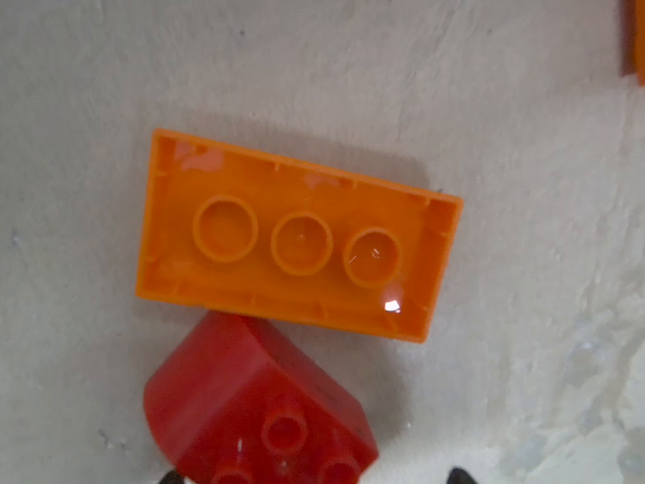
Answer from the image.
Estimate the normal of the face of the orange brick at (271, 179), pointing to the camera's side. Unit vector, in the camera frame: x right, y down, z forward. x=0.11, y=0.18, z=-0.98
